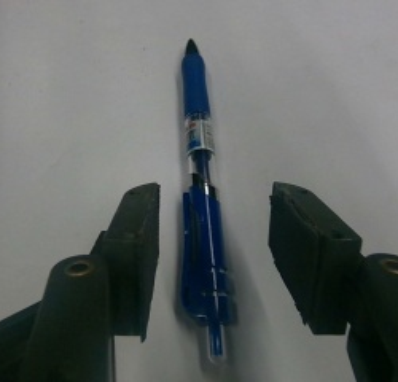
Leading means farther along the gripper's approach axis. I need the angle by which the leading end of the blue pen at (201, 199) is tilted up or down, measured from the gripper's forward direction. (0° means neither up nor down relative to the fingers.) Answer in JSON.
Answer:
{"direction": "up", "degrees": 46}
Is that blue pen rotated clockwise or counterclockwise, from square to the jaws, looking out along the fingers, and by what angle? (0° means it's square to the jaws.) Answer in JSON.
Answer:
{"direction": "counterclockwise", "degrees": 2}
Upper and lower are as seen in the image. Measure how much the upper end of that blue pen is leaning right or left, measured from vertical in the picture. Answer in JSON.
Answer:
{"direction": "left", "degrees": 3}
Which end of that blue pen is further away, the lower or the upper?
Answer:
Upper.
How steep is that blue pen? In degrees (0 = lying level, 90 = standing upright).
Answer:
3°.
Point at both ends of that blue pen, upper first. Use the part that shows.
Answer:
(193, 40) and (209, 362)
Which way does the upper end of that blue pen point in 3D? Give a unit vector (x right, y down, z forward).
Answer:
[-0.04, -0.90, 0.44]
